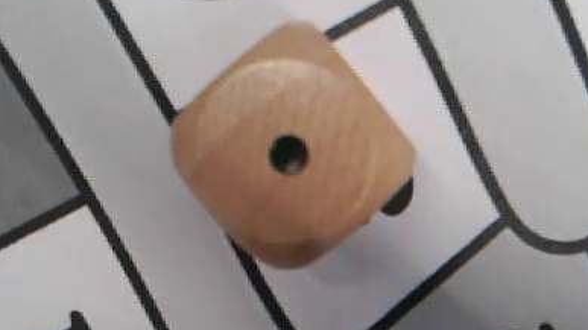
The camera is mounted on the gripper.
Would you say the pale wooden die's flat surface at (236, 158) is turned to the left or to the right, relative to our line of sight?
left
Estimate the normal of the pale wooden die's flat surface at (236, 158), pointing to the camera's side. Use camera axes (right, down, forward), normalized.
[-0.07, 0.07, -0.99]
